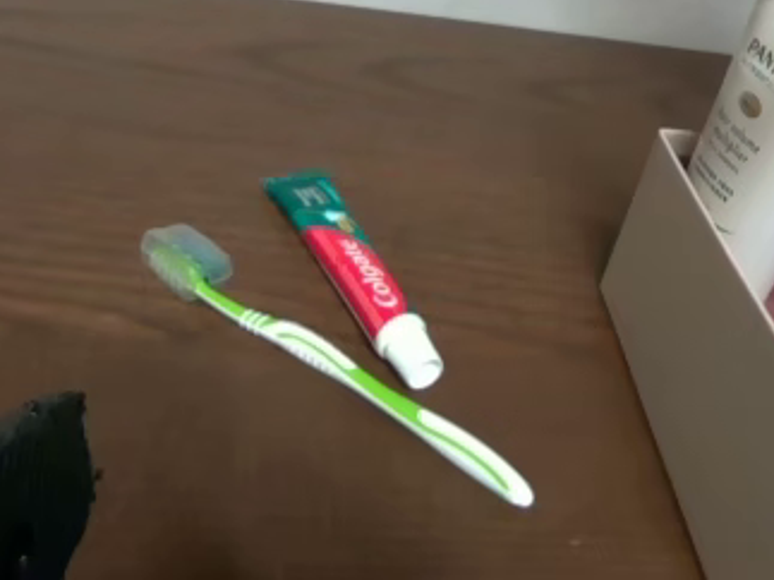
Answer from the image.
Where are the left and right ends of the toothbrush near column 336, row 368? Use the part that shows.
column 141, row 240 and column 535, row 496
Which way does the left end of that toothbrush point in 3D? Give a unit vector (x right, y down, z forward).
[-0.81, -0.47, 0.34]
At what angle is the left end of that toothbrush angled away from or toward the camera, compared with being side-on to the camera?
away by 22°
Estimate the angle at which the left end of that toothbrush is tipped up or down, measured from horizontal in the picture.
up by 33°
